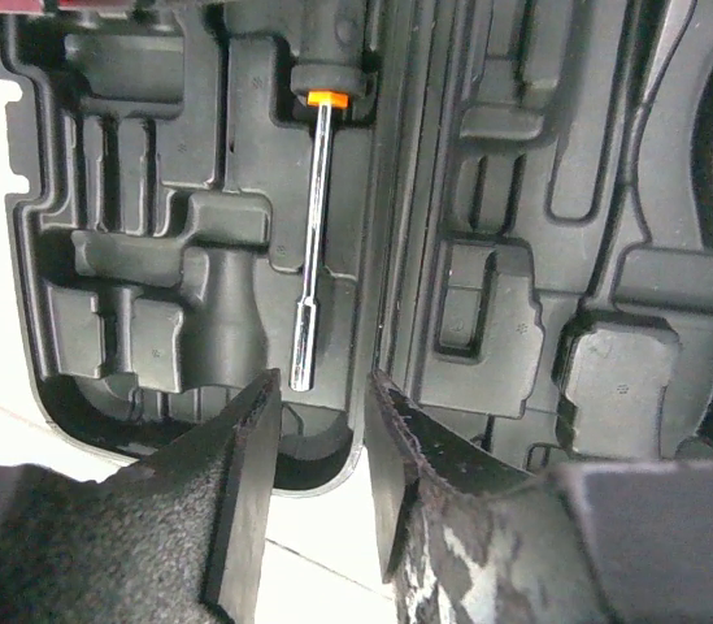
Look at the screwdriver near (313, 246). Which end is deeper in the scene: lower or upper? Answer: lower
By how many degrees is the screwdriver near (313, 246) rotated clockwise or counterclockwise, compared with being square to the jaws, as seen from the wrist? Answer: 7 degrees CW
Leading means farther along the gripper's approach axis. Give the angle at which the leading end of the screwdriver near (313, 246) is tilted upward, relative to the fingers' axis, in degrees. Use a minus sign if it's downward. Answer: 59
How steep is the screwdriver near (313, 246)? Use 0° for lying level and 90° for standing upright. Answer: 2 degrees
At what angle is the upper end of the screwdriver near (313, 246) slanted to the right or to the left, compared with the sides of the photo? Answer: 5 degrees right
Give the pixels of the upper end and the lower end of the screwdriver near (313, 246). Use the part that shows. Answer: (327, 91) and (299, 391)
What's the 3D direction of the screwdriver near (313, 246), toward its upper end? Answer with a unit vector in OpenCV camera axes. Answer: (0.12, -0.95, -0.30)
